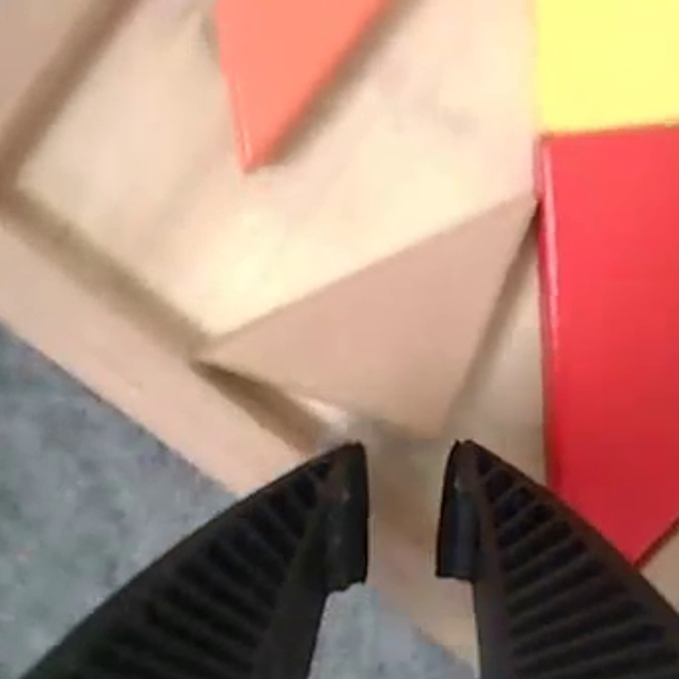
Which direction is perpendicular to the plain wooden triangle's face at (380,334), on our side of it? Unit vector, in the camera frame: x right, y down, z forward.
x=-0.02, y=0.21, z=-0.98
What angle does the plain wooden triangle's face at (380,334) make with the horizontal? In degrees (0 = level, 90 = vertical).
3 degrees
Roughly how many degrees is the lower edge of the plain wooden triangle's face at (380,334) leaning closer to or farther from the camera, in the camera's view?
Farther from the camera by 12 degrees
